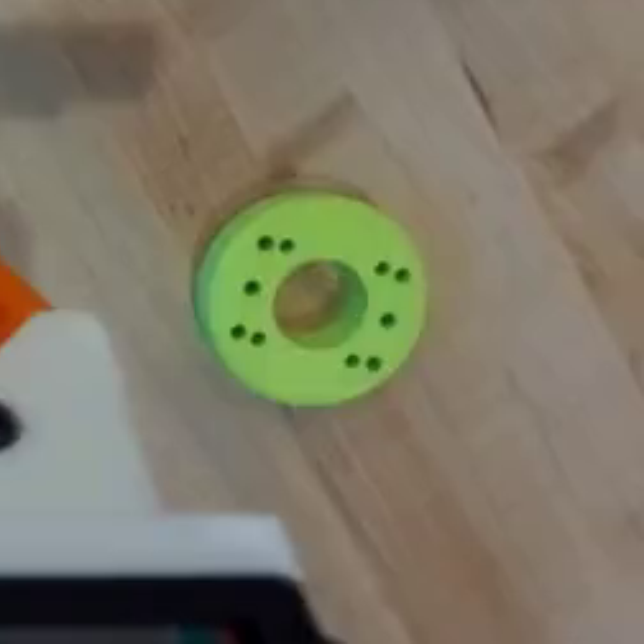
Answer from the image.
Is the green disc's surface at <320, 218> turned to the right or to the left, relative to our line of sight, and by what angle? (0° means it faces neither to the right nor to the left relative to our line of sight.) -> to the right by 25 degrees
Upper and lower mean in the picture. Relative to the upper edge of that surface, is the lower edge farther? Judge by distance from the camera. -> yes
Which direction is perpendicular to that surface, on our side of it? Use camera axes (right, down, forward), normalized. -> (0.41, 0.27, -0.87)
